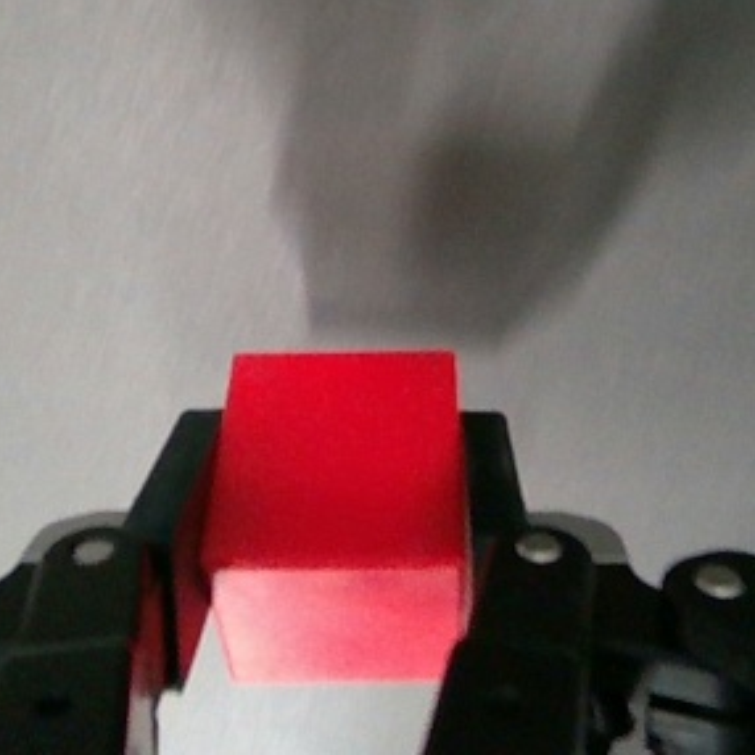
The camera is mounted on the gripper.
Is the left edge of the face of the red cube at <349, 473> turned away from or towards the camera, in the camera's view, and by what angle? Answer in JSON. {"direction": "away", "degrees": 2}
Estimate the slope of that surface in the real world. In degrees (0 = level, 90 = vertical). 84 degrees.
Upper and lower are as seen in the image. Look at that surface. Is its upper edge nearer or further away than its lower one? Further away.
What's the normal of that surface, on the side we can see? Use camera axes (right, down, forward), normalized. x=-0.01, y=-0.57, z=-0.82
